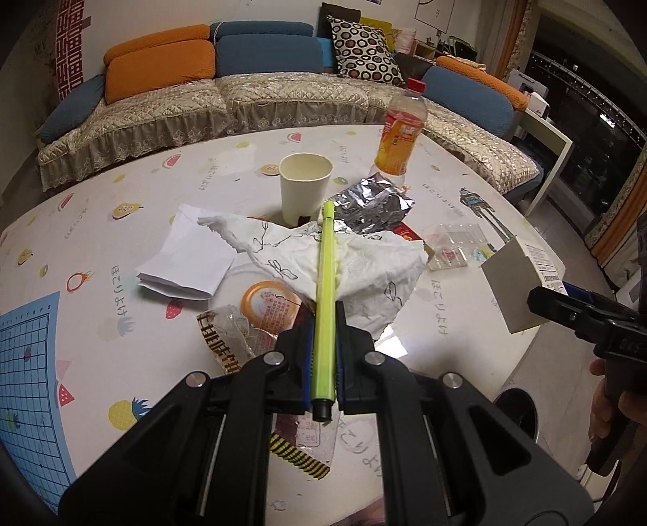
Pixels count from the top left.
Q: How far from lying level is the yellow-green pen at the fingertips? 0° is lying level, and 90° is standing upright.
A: 9°
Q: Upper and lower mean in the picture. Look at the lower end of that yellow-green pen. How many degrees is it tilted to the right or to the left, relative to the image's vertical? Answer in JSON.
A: {"direction": "left", "degrees": 2}
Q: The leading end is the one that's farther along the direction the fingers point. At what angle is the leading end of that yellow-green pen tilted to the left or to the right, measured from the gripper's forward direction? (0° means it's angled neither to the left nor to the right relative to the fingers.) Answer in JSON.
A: {"direction": "right", "degrees": 2}
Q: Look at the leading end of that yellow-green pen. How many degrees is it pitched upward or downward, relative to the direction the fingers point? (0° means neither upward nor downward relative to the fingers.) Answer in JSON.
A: {"direction": "up", "degrees": 24}
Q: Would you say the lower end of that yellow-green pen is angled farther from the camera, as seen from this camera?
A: No
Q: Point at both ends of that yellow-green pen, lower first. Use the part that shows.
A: <321, 423> and <329, 200>
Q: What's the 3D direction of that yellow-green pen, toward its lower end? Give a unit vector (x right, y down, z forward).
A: [-0.04, 0.66, -0.75]
